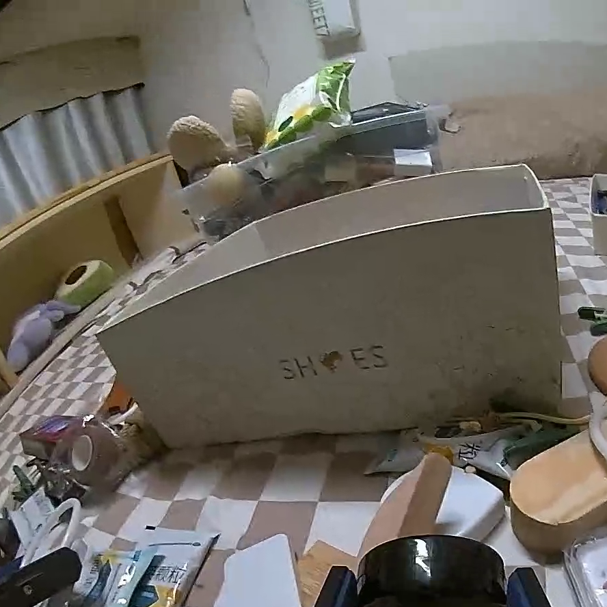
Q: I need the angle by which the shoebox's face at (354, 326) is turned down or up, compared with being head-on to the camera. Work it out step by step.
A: Normal (right, down, forward): (-0.38, 0.41, -0.83)
Result: 28 degrees down.
